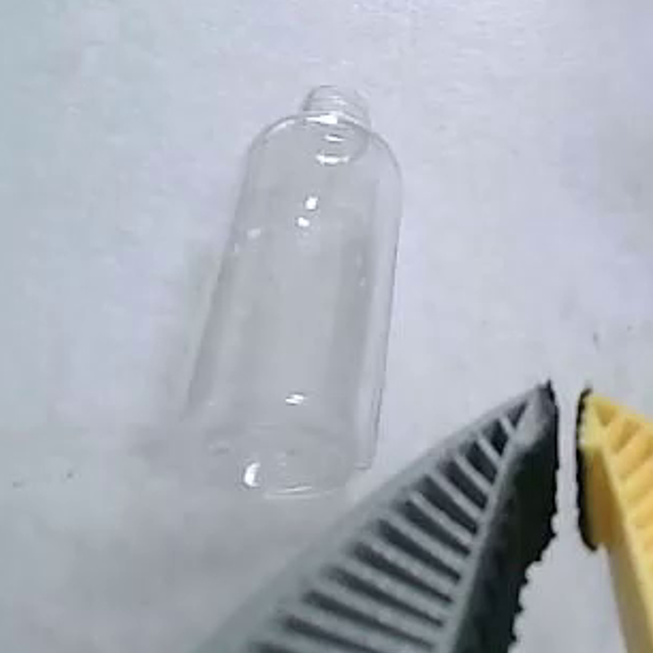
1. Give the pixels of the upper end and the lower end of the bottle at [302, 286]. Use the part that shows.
[335, 88] and [266, 494]
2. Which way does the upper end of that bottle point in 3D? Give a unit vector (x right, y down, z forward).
[0.10, -0.81, 0.58]
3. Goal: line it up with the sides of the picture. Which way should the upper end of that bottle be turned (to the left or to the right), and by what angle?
turn it left by 10 degrees
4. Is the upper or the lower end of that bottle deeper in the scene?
upper
